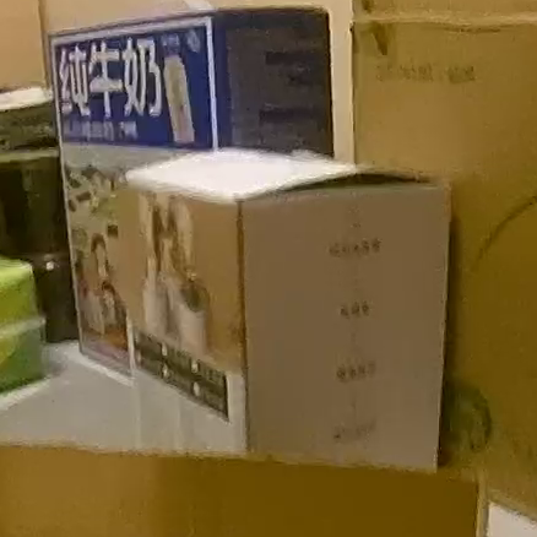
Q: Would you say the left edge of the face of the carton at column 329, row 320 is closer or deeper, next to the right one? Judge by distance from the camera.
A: Closer.
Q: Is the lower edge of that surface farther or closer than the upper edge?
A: Farther.
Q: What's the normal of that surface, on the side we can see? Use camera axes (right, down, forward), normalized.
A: [0.54, 0.17, -0.82]
